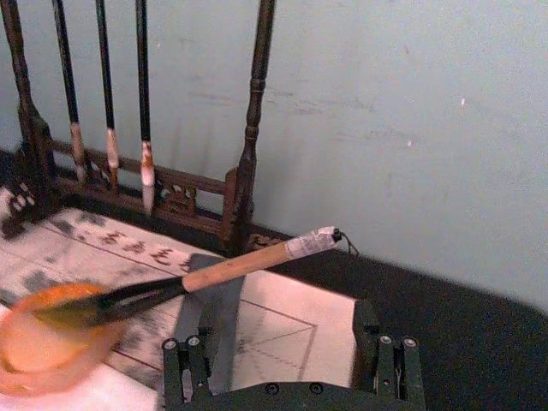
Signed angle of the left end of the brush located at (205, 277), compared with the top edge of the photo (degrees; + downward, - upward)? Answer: 18
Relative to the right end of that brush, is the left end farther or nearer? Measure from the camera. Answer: Farther.
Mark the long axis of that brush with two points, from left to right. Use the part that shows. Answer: (37, 330) and (341, 232)
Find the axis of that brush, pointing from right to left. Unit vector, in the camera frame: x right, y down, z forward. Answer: (-0.92, 0.33, 0.22)
